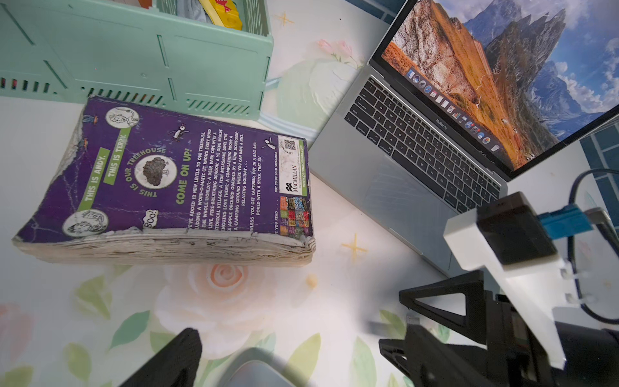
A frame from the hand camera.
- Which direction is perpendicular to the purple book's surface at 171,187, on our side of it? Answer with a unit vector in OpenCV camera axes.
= x=0.35, y=-0.43, z=-0.83
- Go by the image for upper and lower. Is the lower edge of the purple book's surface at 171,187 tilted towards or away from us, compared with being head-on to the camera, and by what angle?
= towards us by 27 deg
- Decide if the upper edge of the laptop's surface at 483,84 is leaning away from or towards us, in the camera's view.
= towards us
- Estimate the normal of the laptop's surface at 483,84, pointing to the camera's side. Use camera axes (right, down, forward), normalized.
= x=-0.32, y=0.58, z=-0.75
